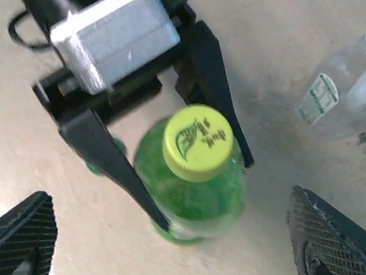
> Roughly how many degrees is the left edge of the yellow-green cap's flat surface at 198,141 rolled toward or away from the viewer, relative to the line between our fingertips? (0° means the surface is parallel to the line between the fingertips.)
Toward by 2 degrees.
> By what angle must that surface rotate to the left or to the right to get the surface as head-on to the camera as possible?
Turn it left by 5 degrees.
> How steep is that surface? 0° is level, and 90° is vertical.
10 degrees.
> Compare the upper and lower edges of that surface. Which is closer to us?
Lower.
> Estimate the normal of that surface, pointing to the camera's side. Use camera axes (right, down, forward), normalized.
[0.05, -0.20, -0.98]
